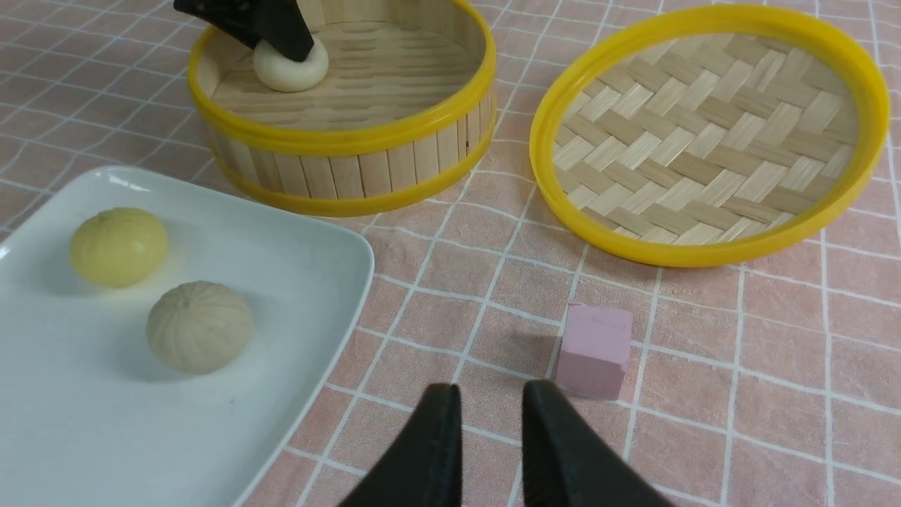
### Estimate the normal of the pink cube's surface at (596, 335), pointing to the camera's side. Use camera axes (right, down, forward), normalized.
x=-0.04, y=-0.67, z=-0.74

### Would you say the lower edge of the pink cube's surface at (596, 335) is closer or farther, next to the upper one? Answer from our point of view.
closer

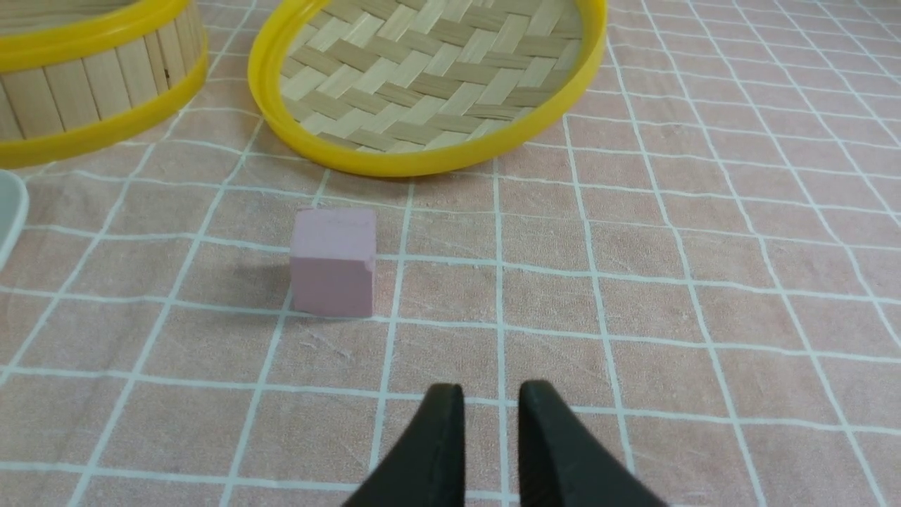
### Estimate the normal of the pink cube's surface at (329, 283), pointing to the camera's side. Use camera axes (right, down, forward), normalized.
x=-0.01, y=0.65, z=-0.76

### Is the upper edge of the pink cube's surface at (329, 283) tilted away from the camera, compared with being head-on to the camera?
no

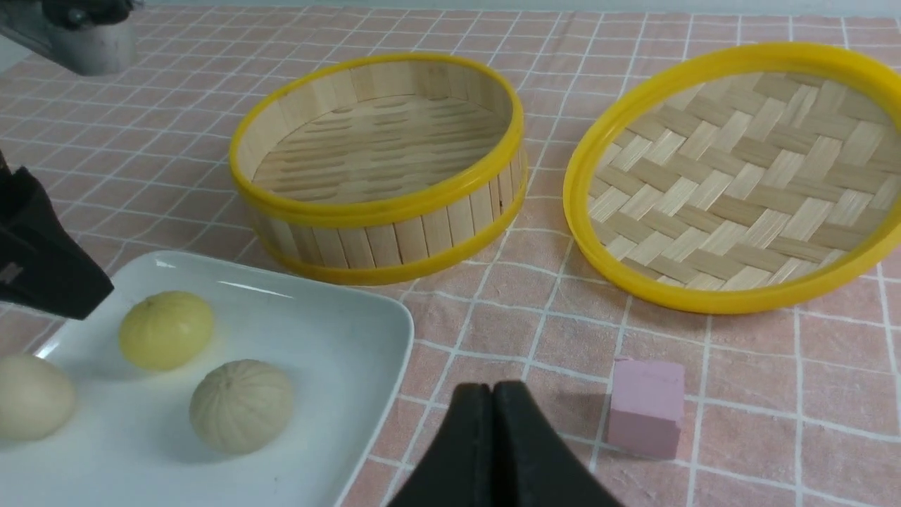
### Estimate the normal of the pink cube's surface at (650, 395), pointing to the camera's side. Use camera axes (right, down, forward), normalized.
x=-0.13, y=-0.75, z=-0.65

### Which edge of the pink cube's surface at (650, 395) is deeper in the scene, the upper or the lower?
upper

